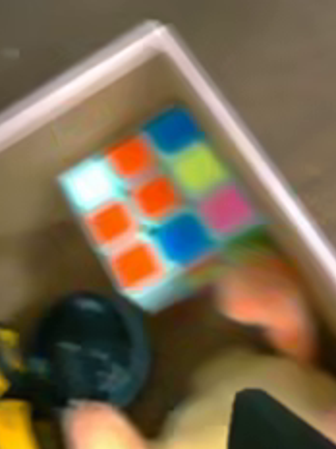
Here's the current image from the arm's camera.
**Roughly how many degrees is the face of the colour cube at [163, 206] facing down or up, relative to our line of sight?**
18 degrees up

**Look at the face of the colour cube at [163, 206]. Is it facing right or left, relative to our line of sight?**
left

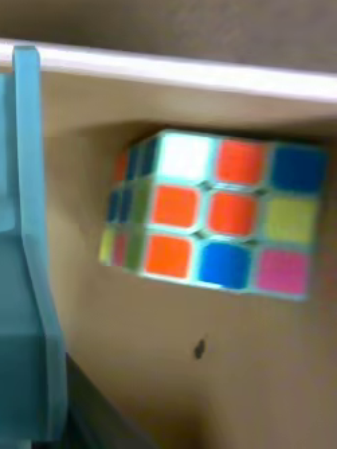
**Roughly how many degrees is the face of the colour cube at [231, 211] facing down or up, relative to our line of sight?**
3 degrees up

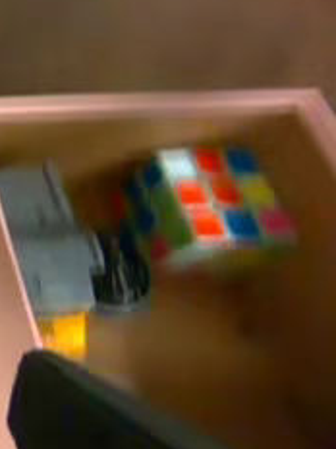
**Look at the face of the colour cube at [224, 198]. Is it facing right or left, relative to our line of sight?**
right

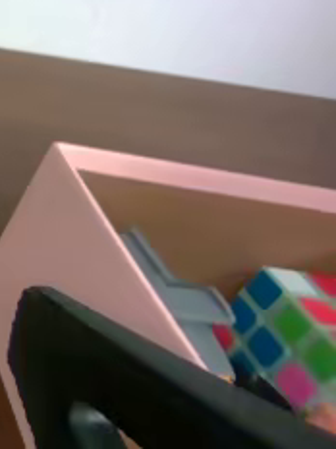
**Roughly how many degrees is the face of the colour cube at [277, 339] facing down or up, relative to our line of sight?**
4 degrees up

